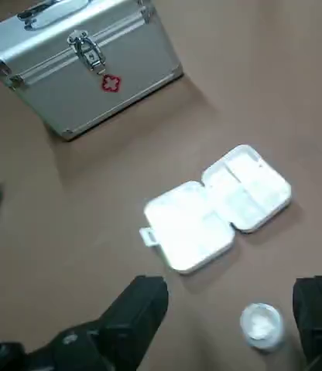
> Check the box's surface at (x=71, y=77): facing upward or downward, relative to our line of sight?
Down.
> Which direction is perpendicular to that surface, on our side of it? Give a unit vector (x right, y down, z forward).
x=0.34, y=0.60, z=-0.72
